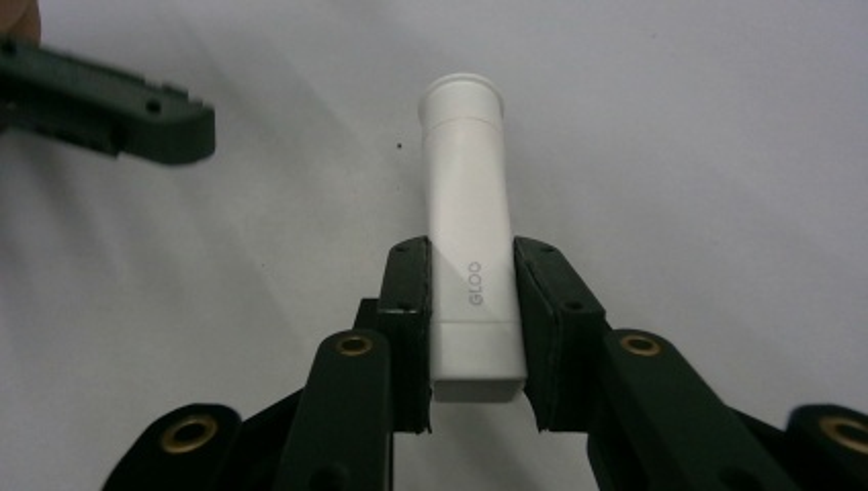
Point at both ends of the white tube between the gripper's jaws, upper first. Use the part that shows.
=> (458, 74) and (480, 401)
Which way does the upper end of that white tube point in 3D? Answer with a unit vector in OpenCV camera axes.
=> (-0.01, -0.85, 0.53)
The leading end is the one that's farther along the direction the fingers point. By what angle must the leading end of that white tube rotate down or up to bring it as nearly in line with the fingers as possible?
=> turn it down by 40°
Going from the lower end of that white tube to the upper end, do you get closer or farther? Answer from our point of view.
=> farther
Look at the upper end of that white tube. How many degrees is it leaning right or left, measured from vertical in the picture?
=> left by 4°
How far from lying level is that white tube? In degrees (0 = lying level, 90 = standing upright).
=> 1°
